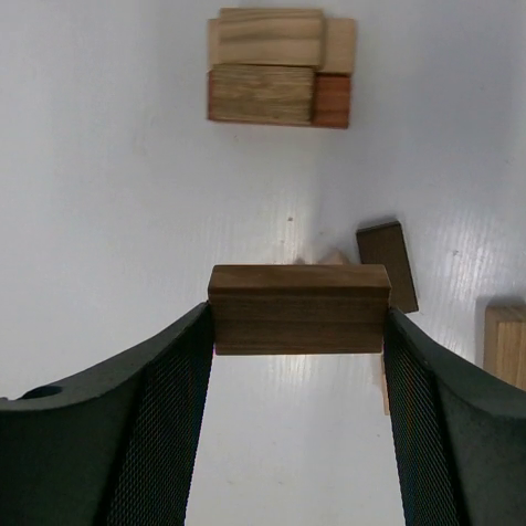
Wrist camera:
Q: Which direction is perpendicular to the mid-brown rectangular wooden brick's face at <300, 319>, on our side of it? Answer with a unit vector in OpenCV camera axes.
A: [-0.08, 0.46, -0.89]
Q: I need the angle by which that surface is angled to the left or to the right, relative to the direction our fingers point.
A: to the right by 2 degrees
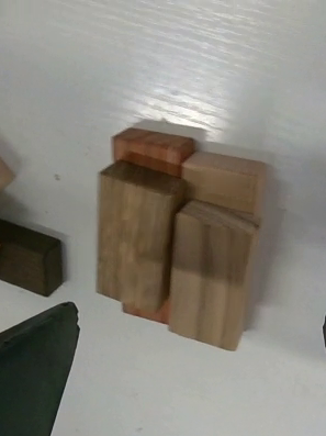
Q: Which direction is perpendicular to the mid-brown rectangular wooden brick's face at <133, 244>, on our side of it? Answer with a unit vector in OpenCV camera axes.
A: [-0.40, 0.42, -0.81]
